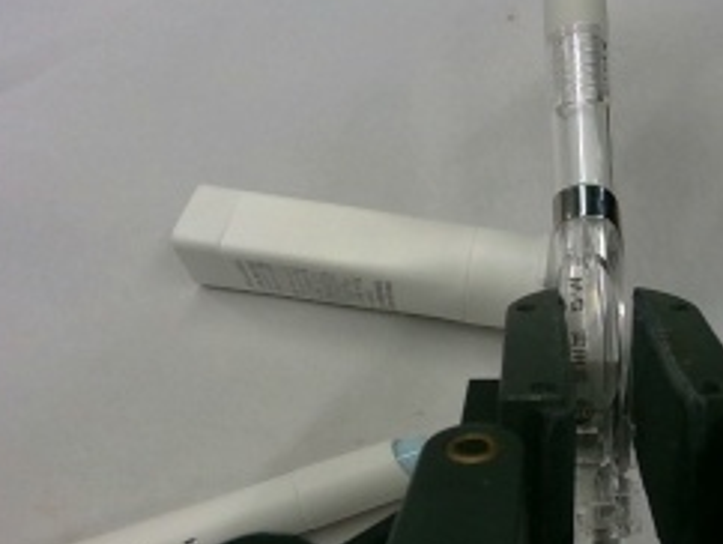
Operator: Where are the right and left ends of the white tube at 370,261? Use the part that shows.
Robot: 542,286 and 174,232
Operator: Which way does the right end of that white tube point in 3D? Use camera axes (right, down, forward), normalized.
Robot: [0.95, 0.14, -0.28]
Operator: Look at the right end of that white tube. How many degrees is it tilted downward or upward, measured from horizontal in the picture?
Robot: down by 8°
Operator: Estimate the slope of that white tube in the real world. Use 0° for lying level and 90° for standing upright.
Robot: 3°
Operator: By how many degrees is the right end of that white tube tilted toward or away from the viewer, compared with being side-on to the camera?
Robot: toward by 17°
